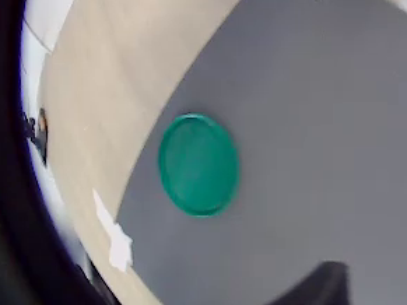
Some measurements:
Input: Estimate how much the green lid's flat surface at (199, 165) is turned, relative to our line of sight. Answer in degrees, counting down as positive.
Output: -3
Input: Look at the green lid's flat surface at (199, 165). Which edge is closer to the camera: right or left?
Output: right
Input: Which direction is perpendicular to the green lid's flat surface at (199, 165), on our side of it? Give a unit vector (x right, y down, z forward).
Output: x=-0.49, y=-0.08, z=-0.87
